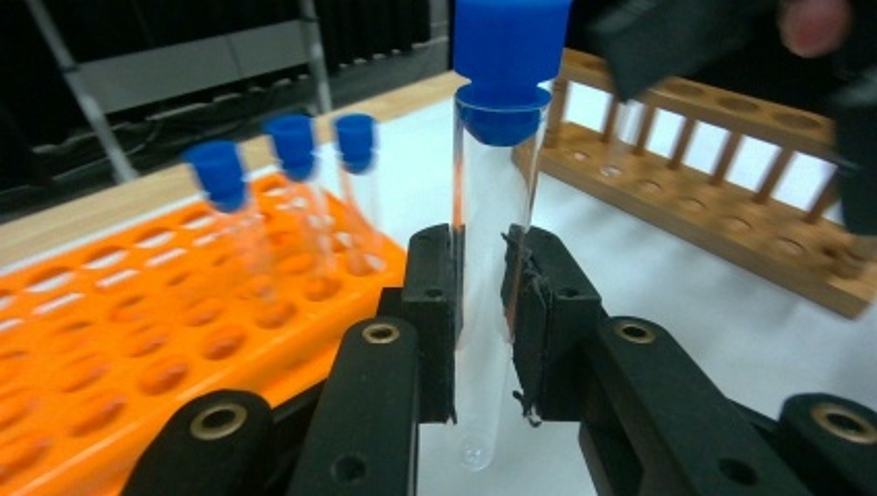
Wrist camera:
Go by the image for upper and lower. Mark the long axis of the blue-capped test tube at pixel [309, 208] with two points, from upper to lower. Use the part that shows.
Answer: [287, 115] and [330, 297]
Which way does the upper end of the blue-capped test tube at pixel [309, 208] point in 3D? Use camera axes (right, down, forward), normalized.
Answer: x=0.01, y=-0.71, z=-0.70
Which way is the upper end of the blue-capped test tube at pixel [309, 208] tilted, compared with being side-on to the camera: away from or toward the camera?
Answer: toward
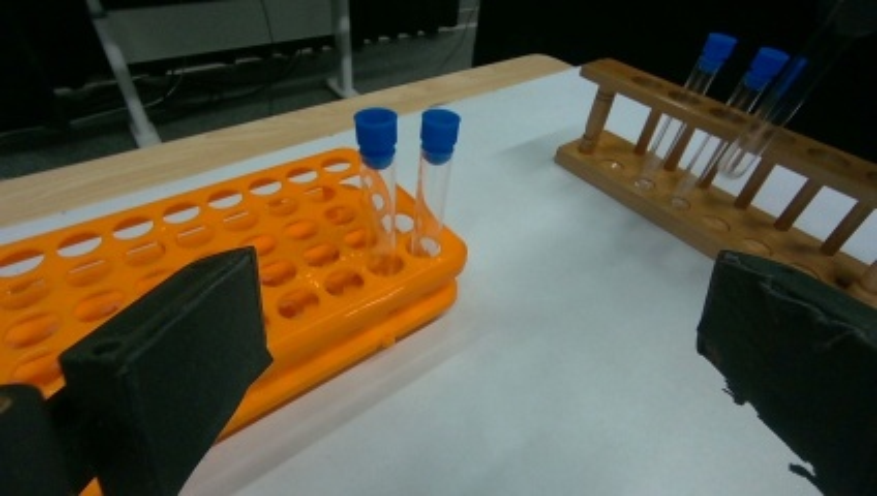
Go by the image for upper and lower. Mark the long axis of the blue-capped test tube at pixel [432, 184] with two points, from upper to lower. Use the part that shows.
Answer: [441, 109] and [424, 256]
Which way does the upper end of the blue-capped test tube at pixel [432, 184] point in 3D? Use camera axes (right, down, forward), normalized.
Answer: x=0.11, y=-0.75, z=-0.65
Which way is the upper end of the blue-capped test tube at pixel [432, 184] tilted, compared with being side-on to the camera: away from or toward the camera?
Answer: toward
